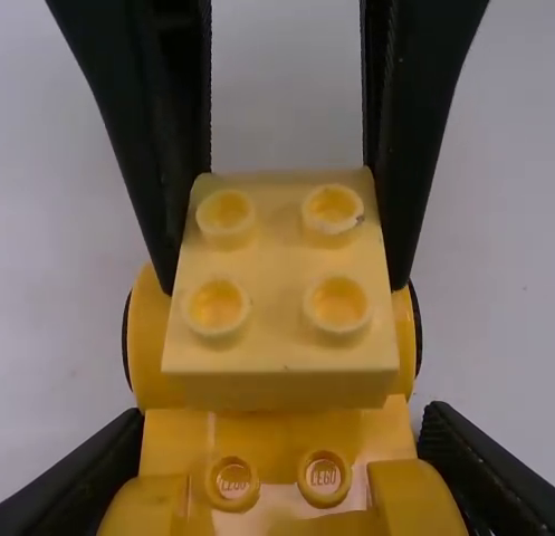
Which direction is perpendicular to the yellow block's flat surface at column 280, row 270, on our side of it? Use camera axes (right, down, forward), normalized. (-0.09, -0.51, -0.85)
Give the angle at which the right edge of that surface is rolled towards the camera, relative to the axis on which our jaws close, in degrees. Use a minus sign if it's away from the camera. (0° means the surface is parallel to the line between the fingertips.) 4
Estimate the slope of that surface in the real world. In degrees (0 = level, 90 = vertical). 4 degrees
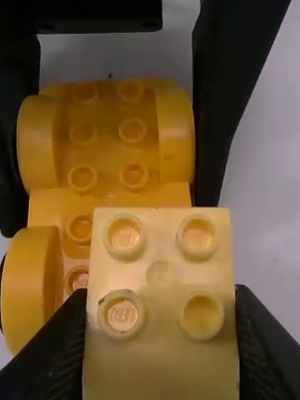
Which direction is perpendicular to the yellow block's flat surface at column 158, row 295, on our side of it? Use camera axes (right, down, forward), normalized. (-0.02, -0.33, -0.94)
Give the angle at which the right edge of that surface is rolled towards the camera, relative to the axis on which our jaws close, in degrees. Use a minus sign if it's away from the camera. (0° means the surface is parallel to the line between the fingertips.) -1
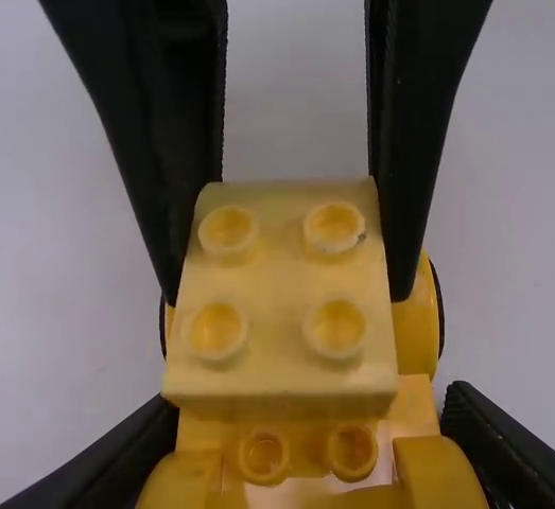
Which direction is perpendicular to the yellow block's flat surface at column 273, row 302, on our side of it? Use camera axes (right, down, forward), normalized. (-0.16, -0.34, -0.93)
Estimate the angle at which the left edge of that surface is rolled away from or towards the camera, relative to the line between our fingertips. 4 degrees away from the camera
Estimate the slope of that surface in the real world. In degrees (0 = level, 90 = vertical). 13 degrees
